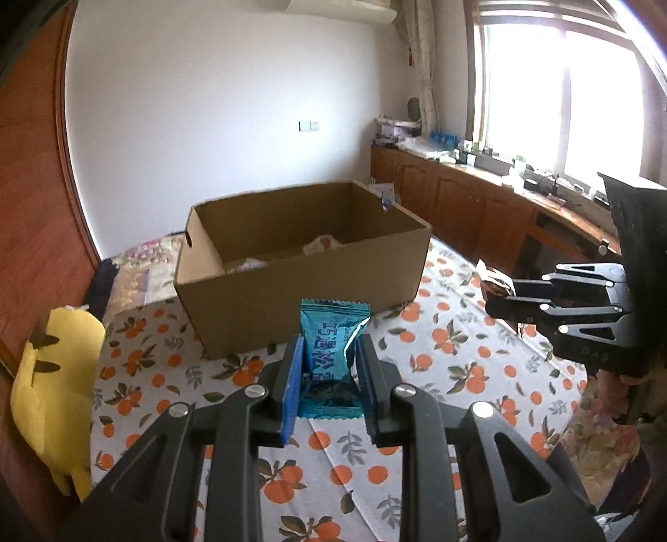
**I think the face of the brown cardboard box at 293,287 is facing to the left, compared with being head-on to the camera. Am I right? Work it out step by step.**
Normal (right, down, forward): (0.40, 0.57, -0.72)
Result: No.

